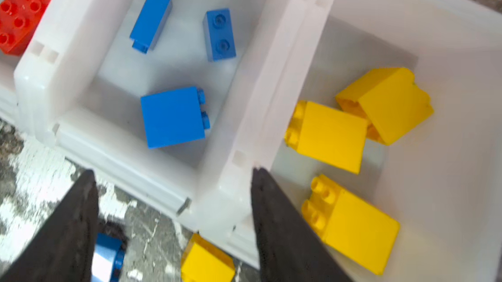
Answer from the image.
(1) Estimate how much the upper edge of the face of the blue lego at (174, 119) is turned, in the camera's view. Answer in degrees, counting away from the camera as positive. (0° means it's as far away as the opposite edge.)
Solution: -7
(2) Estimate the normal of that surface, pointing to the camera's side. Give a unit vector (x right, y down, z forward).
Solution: (0.21, 0.18, -0.96)
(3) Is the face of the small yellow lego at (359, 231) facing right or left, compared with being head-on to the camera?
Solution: Right.
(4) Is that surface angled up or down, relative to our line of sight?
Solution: Down.
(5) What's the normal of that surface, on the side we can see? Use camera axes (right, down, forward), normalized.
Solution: (0.19, 0.19, -0.96)
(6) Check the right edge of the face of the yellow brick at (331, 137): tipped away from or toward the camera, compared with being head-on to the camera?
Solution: Away from the camera.
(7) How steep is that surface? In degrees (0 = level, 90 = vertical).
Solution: 3 degrees.
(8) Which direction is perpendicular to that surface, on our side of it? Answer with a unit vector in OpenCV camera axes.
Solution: (0.14, 0.18, -0.97)
